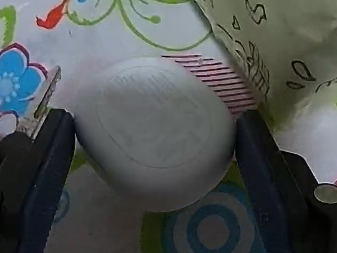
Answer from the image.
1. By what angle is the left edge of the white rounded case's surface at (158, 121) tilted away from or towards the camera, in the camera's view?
Away from the camera by 2°
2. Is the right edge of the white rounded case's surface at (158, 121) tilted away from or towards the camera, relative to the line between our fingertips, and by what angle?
Towards the camera by 2°
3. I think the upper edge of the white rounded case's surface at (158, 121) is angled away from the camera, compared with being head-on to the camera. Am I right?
Yep
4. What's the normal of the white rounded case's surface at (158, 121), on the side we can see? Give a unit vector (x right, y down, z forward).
(-0.01, -0.43, -0.90)
